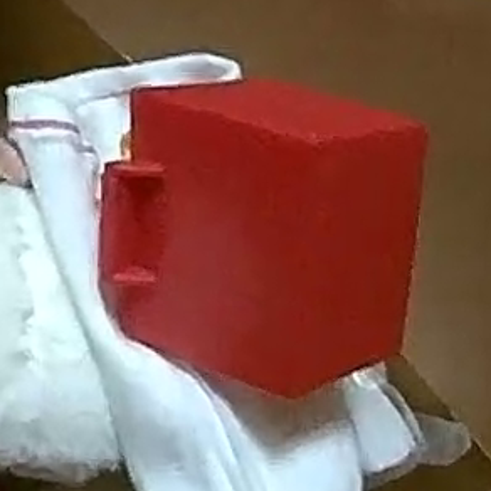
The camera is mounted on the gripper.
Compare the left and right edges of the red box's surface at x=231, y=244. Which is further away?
left
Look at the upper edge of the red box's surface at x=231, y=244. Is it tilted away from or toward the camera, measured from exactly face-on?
toward
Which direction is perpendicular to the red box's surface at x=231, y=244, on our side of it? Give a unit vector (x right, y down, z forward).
(-0.53, 0.16, -0.83)
